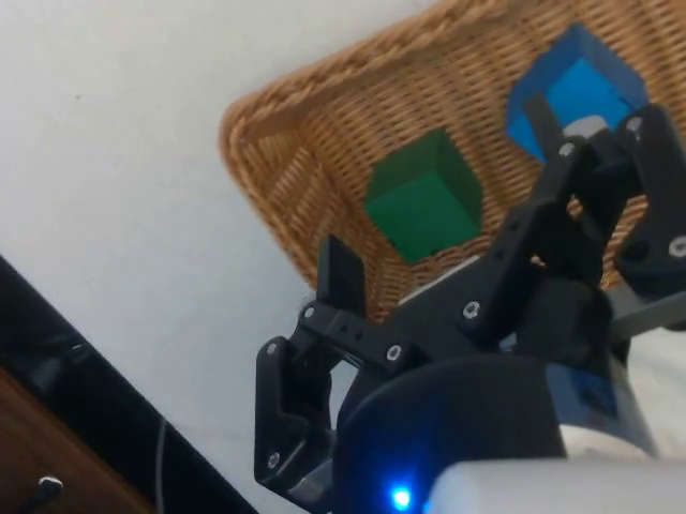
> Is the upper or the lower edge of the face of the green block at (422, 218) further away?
The lower edge.
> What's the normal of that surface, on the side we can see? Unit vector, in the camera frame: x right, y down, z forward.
(-0.21, 0.61, -0.77)
